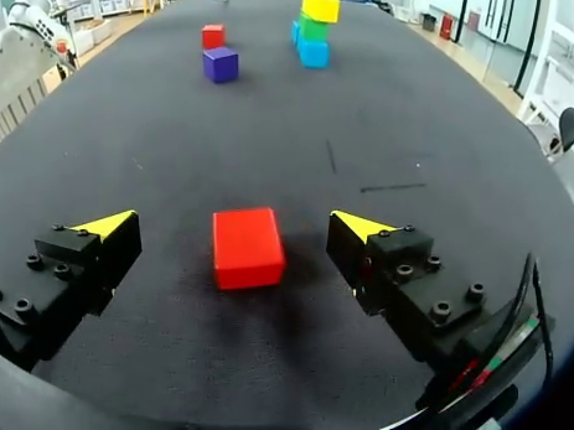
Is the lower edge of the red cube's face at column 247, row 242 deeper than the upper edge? No
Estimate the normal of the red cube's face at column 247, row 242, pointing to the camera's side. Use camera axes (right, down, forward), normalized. [0.11, -0.54, -0.83]
